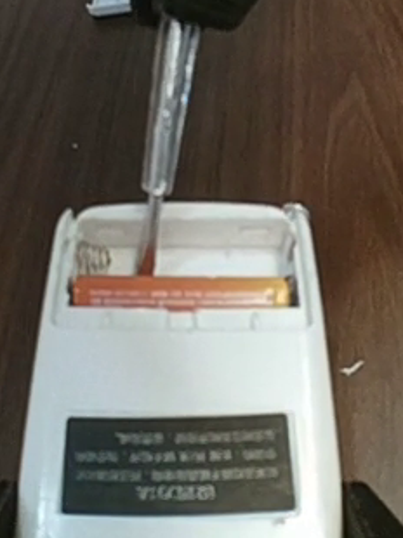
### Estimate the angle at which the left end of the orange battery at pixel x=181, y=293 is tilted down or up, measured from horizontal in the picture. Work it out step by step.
Ends: left x=72, y=290; right x=291, y=295
Result: up by 1 deg

